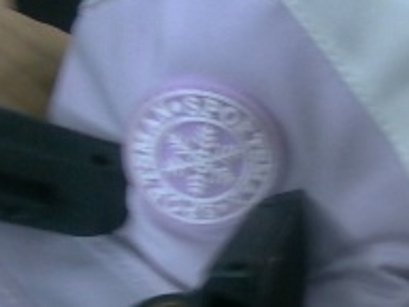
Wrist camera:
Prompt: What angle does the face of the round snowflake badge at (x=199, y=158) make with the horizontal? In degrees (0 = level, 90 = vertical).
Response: 39 degrees

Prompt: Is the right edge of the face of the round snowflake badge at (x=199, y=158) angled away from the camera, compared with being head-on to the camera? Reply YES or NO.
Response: NO

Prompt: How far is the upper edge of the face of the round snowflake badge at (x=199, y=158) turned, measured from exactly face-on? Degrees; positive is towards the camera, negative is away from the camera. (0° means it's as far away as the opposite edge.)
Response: 10

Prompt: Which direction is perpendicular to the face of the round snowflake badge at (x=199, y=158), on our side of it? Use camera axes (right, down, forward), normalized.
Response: [-0.23, 0.15, -0.96]

